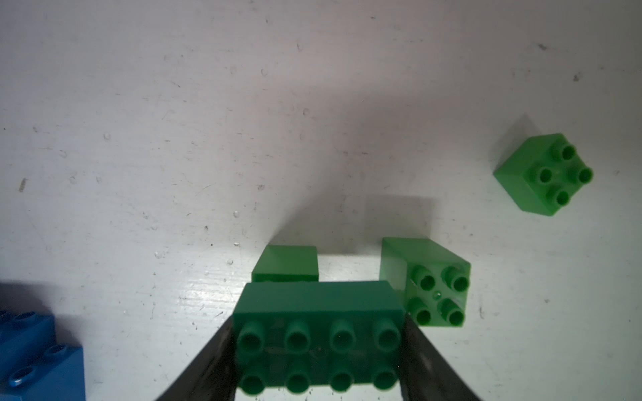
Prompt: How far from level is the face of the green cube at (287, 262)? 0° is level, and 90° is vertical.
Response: 88 deg

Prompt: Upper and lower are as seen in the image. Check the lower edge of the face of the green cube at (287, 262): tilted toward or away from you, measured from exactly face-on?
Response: toward

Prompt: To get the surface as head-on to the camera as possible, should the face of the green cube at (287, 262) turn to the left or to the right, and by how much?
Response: turn it left by 2 deg

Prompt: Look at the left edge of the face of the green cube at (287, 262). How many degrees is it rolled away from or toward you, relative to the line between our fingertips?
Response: toward by 3 deg

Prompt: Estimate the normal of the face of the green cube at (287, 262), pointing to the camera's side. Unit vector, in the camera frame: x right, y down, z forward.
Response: [0.06, -0.98, -0.17]

